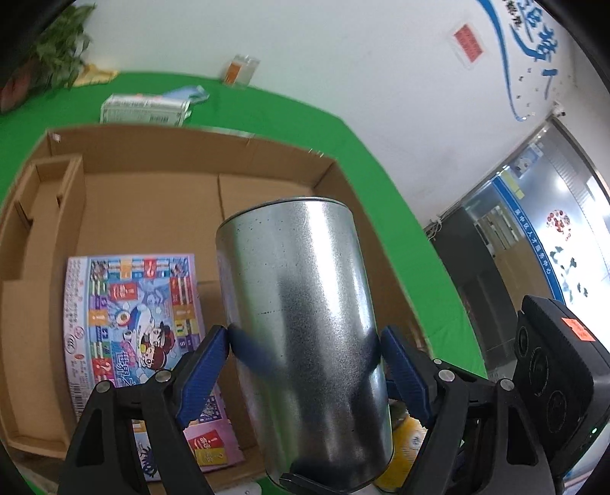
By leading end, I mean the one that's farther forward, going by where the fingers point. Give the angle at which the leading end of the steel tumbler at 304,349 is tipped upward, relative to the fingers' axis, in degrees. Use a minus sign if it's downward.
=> 61
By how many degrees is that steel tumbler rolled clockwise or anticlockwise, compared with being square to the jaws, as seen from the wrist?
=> Anticlockwise by 12°
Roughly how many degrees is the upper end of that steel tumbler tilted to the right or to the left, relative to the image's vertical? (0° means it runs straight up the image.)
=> Left by 11°
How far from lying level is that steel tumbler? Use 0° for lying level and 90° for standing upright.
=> 13°
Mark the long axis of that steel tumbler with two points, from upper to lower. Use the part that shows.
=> 278,200 and 334,493
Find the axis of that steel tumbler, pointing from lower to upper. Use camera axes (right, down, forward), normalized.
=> (-0.18, -0.94, 0.29)
